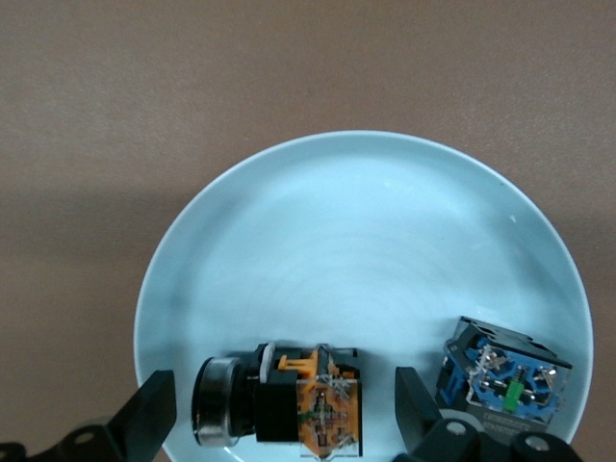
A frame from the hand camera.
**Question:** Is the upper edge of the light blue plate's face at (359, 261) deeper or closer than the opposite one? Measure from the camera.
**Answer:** closer

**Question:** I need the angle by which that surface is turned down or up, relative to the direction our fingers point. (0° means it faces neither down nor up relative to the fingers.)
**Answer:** down by 4°

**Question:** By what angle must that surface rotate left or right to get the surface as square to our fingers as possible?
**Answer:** turn it right by 4°

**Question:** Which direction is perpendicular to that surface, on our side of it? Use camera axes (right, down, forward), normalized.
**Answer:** [-0.08, 0.14, -0.99]

